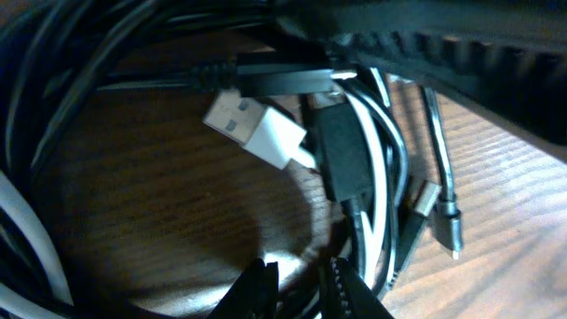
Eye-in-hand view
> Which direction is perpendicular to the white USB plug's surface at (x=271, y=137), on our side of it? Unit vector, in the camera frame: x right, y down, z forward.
[0.28, 0.26, -0.92]
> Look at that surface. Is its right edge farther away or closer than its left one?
Farther away
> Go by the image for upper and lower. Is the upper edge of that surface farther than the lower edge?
Nope
